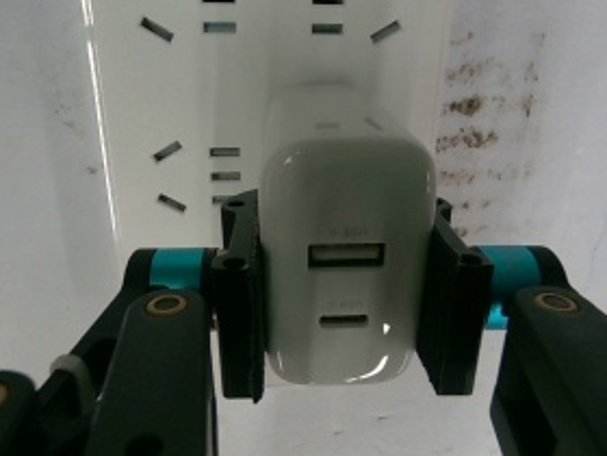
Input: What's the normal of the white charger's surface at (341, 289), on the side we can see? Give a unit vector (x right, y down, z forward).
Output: x=0.11, y=0.34, z=-0.93
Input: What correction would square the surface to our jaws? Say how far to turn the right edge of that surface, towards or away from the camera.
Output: Turn it towards the camera by 4 deg.
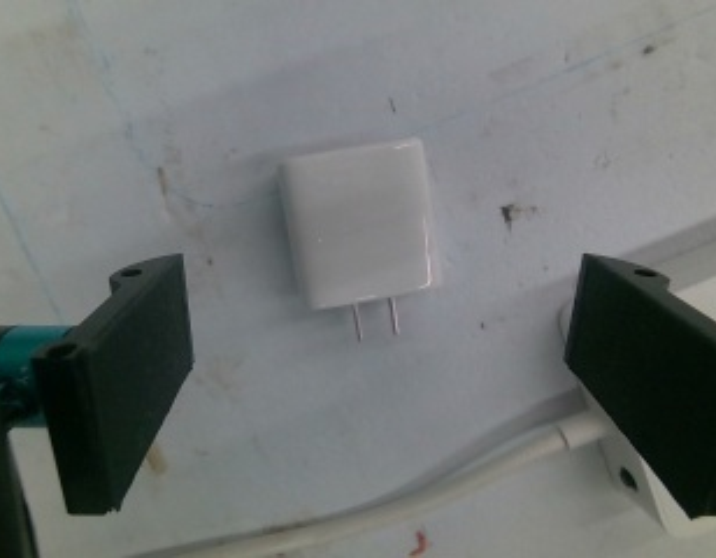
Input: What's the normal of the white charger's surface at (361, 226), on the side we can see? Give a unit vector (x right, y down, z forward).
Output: x=0.07, y=0.15, z=-0.99
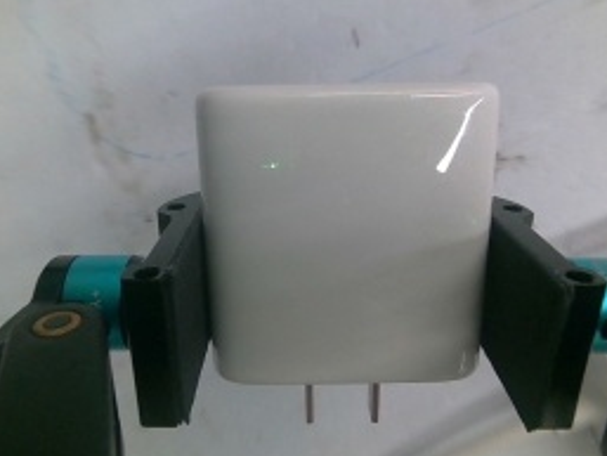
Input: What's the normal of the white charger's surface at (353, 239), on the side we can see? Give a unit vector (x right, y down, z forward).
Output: x=-0.01, y=0.27, z=-0.96
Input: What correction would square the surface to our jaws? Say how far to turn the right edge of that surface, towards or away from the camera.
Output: Turn it away from the camera by 2 deg.
